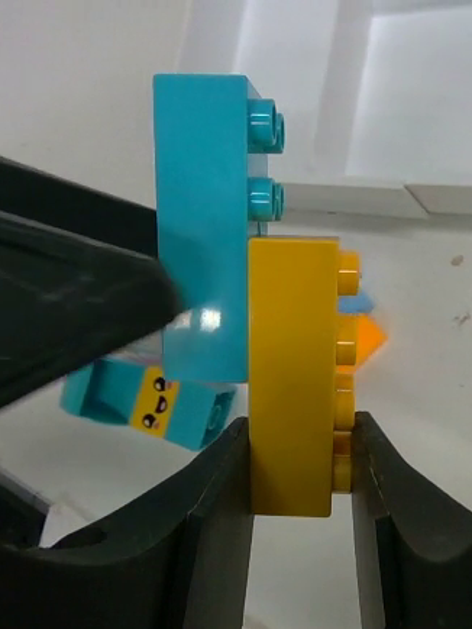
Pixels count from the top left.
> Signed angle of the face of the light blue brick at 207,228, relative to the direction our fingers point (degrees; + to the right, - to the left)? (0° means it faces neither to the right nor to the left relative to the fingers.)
1
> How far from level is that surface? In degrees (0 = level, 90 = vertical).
32 degrees
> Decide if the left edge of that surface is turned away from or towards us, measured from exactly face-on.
away
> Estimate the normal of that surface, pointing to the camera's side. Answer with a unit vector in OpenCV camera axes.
[-0.14, 0.17, -0.98]
